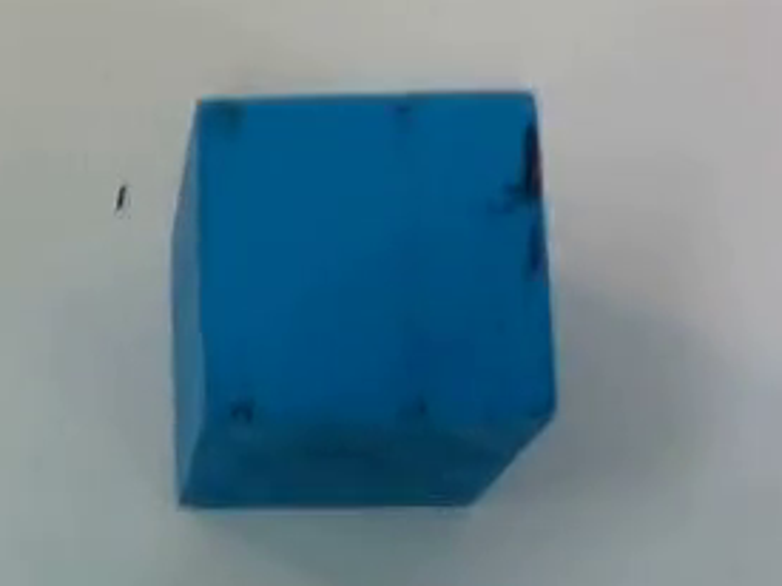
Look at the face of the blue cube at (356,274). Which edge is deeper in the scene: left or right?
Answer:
Right
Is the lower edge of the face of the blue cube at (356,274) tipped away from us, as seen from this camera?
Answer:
No
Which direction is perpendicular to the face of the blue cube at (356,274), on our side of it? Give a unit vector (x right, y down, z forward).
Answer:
(0.18, -0.38, -0.91)
